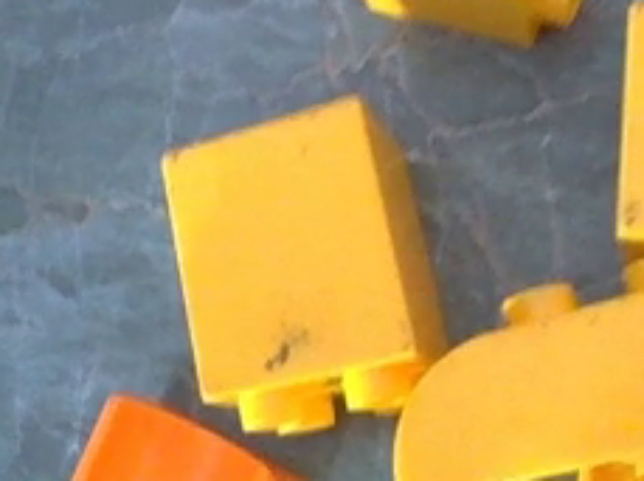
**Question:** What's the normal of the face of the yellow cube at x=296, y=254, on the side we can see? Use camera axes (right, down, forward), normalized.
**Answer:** (-0.27, -0.19, -0.94)

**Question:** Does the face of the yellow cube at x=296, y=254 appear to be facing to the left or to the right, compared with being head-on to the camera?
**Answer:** Left.

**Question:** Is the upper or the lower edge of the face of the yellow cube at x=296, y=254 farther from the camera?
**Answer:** Upper.

